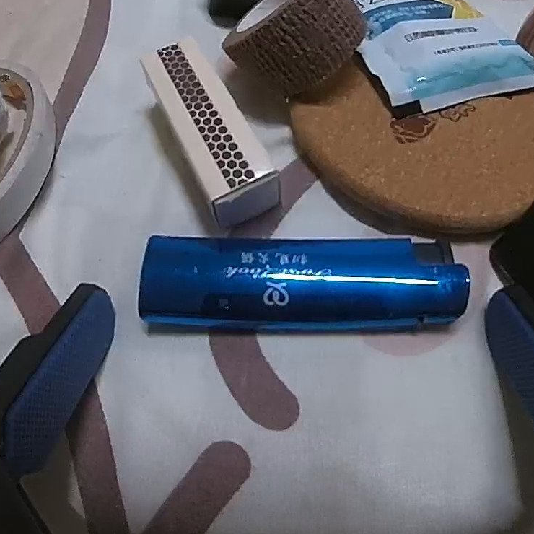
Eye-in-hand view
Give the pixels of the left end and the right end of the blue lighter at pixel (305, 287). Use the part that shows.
(138, 286) and (471, 275)
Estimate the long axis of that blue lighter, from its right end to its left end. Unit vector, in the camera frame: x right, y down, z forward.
[-1.00, 0.02, 0.00]
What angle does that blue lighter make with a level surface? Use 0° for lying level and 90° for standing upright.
1°
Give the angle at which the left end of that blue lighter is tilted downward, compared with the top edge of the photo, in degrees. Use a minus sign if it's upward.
2
